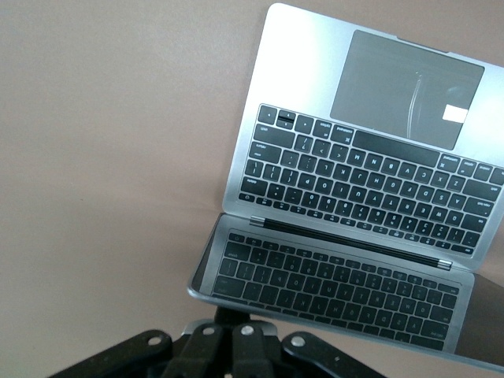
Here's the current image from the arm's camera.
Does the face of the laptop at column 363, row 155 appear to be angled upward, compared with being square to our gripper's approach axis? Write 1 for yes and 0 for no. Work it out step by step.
Normal (right, down, forward): (0.00, 0.22, -0.97)
Fingers: (0.01, -0.08, 1.00)
Result: 0
